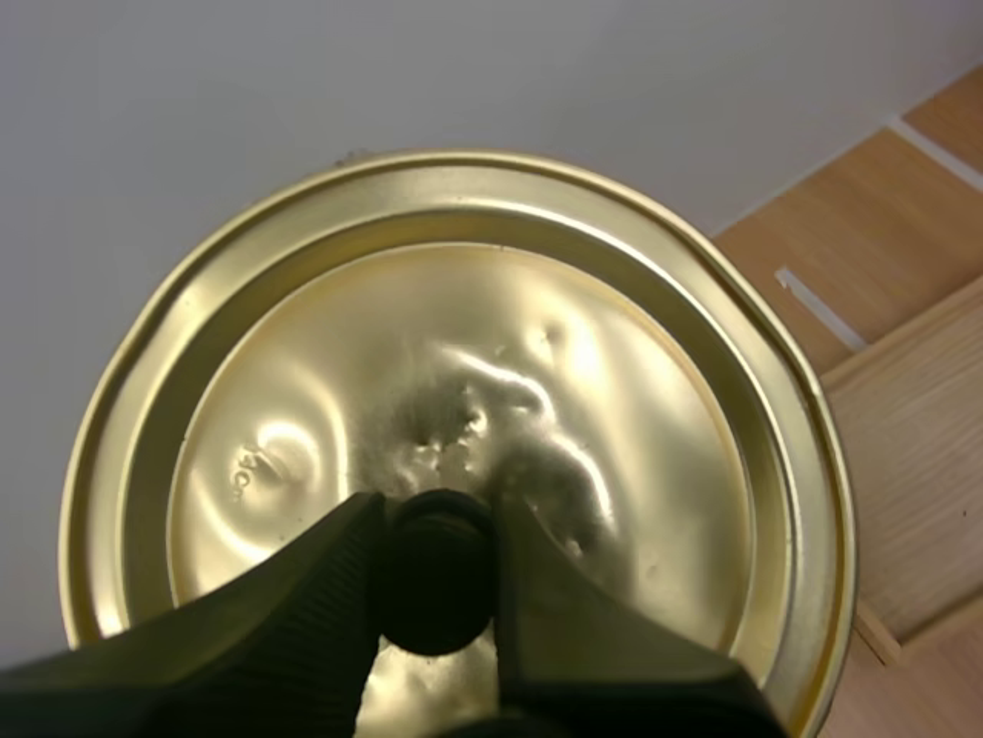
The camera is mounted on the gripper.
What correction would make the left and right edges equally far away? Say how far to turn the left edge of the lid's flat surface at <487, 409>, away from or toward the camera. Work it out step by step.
Normal (right, down, forward): [-0.07, -0.01, -1.00]
Result: Turn it 5 deg toward the camera.
